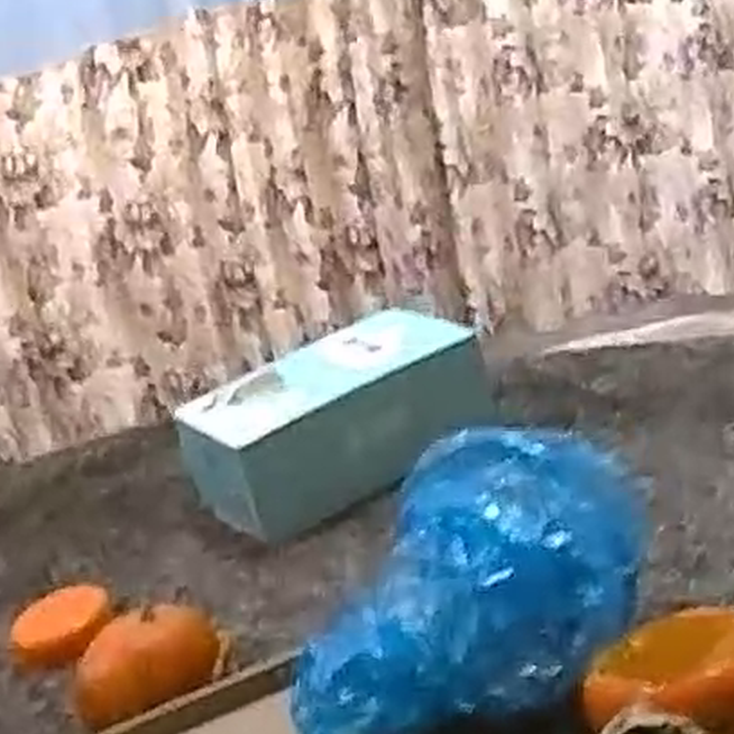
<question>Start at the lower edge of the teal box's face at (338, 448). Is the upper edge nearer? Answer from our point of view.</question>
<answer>yes</answer>
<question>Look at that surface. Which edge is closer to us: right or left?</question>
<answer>the left edge</answer>
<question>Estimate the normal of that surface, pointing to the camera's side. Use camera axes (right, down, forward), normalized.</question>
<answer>(0.47, 0.12, -0.87)</answer>
